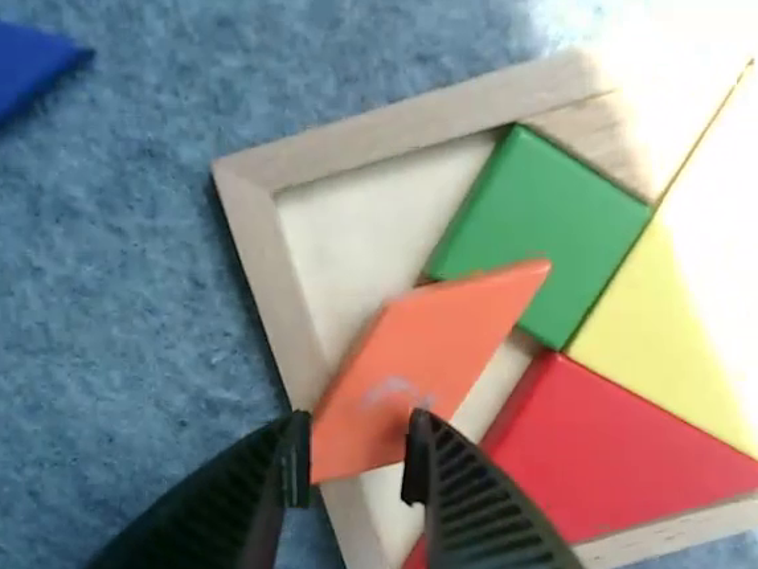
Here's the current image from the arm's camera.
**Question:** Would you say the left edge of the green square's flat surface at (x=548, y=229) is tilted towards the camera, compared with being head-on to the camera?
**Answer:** yes

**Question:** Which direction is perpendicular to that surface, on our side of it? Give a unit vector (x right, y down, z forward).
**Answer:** [0.08, 0.18, -0.98]

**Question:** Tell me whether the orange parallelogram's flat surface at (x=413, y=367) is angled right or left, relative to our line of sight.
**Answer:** right

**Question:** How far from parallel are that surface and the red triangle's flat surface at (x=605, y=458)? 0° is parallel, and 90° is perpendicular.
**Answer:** 2°

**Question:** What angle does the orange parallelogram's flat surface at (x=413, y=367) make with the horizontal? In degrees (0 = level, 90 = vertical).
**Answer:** 3°

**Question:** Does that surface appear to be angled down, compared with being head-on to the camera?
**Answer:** yes

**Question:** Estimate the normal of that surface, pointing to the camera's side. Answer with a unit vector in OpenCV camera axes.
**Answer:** [0.08, 0.25, -0.97]

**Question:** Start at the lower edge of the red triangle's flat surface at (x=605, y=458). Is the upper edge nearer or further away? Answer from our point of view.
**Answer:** nearer

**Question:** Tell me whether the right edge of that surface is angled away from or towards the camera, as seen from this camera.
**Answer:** away

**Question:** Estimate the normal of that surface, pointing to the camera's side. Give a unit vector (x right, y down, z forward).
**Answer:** [0.09, 0.21, -0.97]

